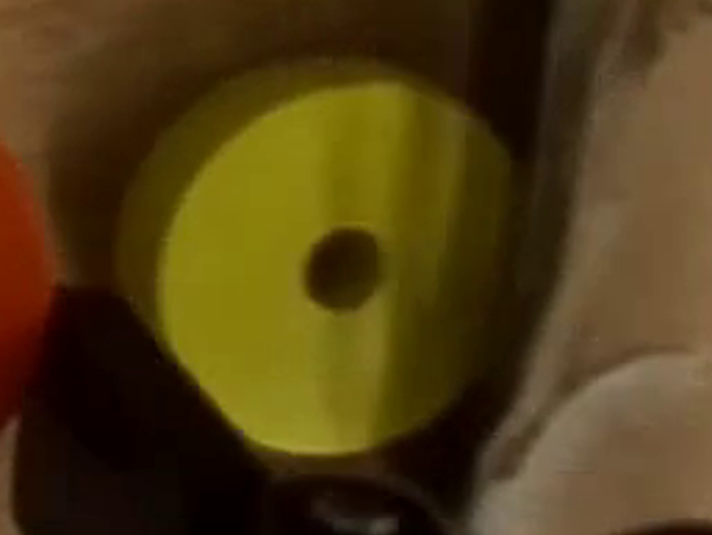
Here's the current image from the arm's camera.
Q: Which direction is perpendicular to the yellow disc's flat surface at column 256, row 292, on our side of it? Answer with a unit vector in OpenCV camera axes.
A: [0.46, 0.29, -0.84]
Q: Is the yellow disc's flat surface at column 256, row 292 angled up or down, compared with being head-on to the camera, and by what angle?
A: 20° down
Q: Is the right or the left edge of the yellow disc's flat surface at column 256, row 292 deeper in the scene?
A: right
